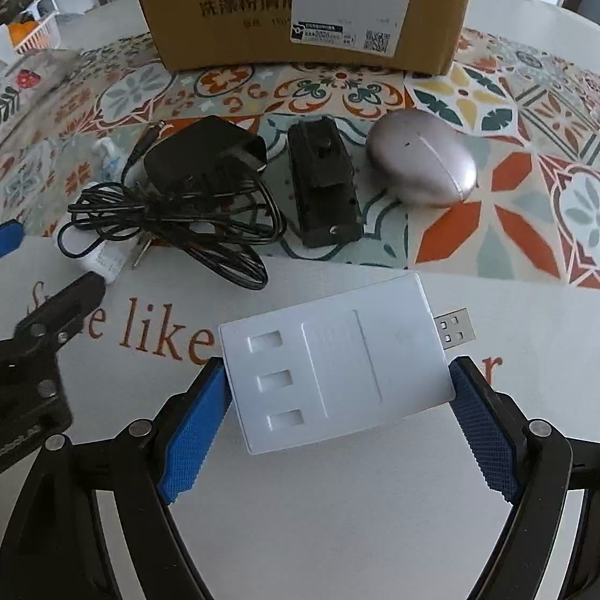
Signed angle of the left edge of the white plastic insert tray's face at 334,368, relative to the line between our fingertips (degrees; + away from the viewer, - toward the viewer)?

1

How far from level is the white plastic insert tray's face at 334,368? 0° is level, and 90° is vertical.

4 deg.

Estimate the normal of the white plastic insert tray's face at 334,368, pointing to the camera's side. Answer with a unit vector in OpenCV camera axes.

x=-0.12, y=-0.25, z=-0.96

